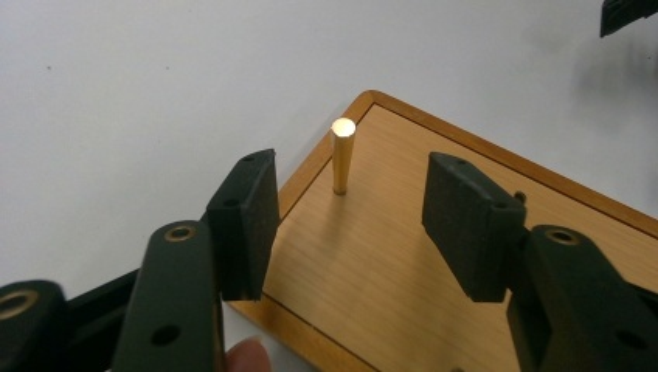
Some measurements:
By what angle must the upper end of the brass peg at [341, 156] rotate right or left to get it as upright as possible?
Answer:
Turn it right by 3°.
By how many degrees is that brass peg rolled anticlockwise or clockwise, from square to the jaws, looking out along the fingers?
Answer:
Clockwise by 1°.
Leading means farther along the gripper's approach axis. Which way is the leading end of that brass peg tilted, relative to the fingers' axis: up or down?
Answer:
Down.
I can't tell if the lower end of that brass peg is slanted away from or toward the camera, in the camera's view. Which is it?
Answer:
Away.
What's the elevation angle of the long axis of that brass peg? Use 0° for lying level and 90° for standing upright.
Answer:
86°.
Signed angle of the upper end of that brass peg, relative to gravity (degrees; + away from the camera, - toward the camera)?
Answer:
1
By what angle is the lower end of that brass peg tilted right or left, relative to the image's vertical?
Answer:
Left by 4°.
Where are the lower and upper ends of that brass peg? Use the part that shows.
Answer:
[339, 194] and [344, 118]
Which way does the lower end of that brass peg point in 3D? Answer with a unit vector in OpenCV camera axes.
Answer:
x=-0.02, y=0.55, z=0.84
